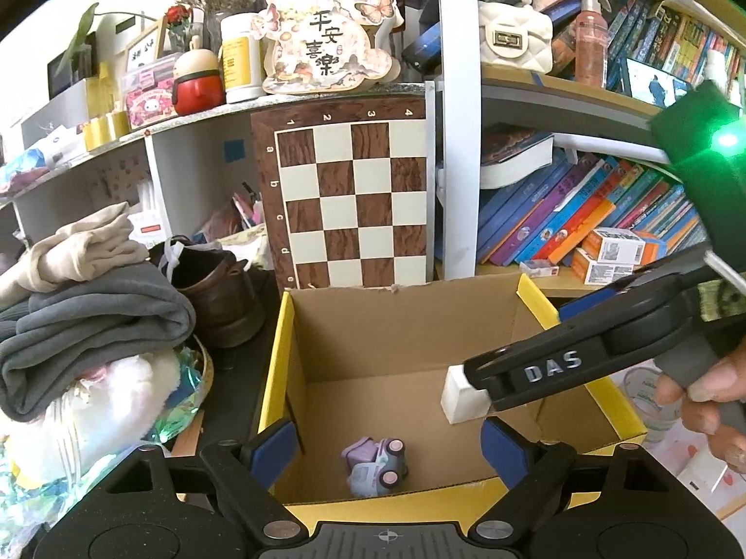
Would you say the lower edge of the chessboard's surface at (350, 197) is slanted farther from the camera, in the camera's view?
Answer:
Yes
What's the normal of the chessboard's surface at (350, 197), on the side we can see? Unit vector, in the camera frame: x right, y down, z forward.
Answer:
(0.00, 0.46, -0.89)
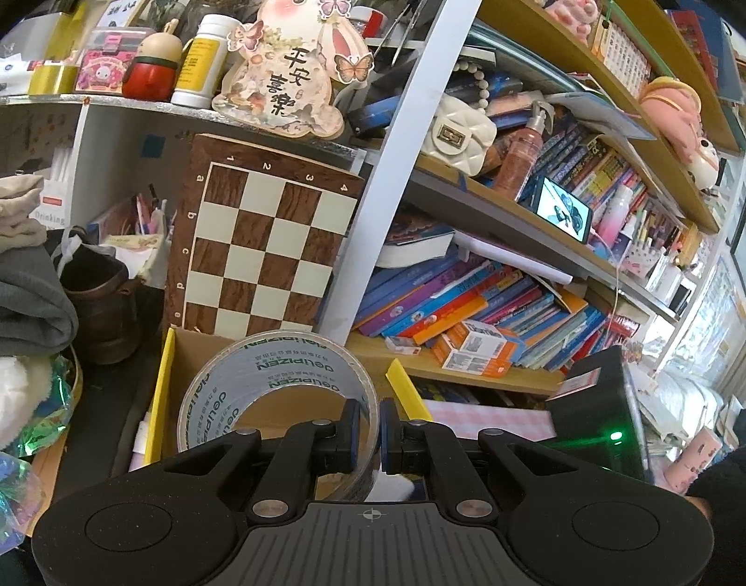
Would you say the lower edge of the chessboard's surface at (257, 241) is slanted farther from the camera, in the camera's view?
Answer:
Yes
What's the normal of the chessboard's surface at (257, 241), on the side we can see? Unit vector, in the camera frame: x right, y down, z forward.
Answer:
(0.25, 0.44, -0.86)
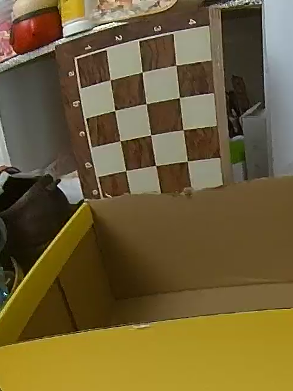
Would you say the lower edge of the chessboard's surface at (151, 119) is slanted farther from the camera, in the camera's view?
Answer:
Yes
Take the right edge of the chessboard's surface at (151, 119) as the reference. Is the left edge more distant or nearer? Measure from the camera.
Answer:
More distant
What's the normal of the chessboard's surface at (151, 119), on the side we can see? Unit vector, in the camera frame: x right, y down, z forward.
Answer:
(-0.32, 0.35, -0.88)
